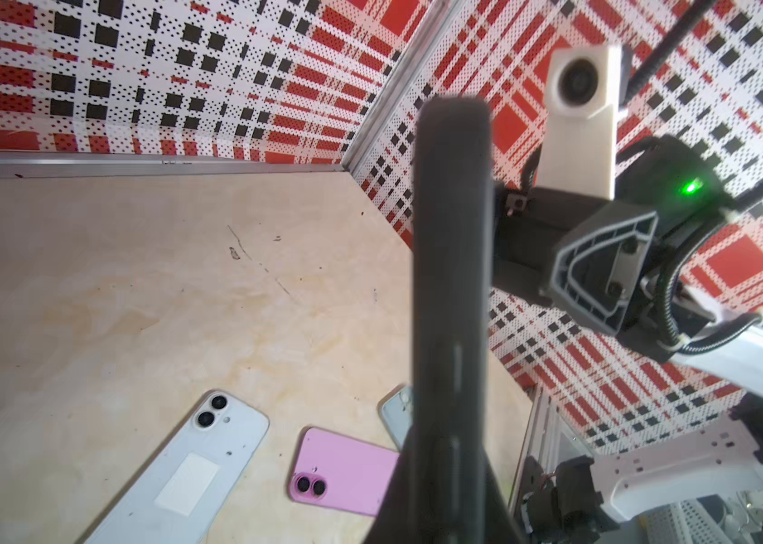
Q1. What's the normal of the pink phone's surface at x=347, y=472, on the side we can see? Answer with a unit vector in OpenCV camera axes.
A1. [0.53, -0.59, -0.61]

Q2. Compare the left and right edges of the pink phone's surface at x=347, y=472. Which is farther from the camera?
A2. right

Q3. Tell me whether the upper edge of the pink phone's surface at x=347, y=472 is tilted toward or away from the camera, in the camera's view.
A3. away

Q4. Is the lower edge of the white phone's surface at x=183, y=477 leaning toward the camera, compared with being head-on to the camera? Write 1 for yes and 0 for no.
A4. 1

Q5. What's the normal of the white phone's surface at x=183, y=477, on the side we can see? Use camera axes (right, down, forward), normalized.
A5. [0.53, -0.58, -0.62]

